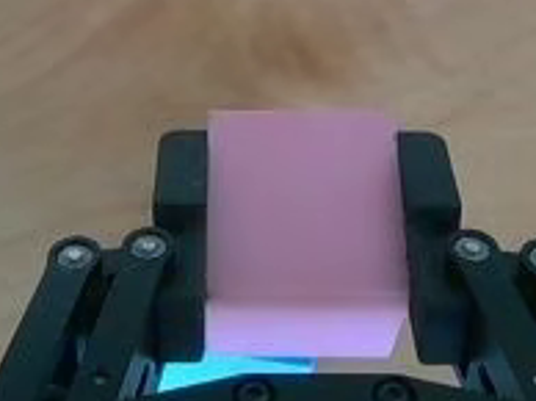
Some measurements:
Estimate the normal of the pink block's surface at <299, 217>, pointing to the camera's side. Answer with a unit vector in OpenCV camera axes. [0.04, -0.52, -0.85]
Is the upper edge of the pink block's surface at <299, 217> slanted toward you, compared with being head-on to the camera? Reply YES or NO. NO
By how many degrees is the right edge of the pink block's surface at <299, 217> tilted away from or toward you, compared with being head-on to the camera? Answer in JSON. {"direction": "away", "degrees": 4}
